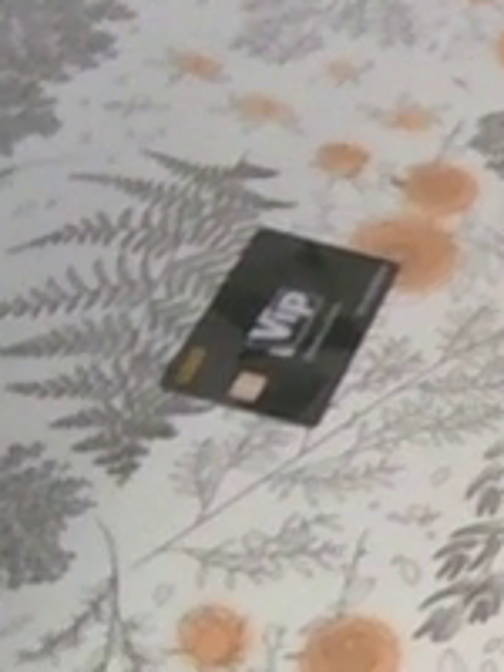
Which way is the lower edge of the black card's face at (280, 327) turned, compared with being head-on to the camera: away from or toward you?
Toward
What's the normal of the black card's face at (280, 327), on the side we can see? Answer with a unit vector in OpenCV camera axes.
x=-0.03, y=-0.69, z=-0.72
